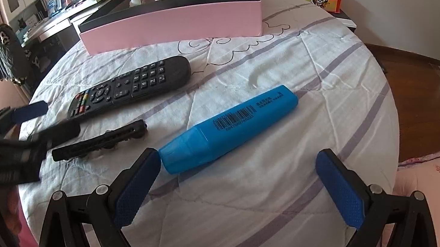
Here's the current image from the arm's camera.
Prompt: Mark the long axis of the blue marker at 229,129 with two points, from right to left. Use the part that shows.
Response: 294,92 and 163,164

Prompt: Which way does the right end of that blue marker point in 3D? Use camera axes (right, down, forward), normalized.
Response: [0.86, -0.45, 0.24]

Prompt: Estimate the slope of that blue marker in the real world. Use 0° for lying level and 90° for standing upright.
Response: 3 degrees.

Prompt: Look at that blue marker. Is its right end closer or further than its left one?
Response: Further.

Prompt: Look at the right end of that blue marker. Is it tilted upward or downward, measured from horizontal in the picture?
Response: Upward.

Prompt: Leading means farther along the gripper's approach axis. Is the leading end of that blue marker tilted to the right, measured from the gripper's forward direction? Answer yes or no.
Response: Yes.

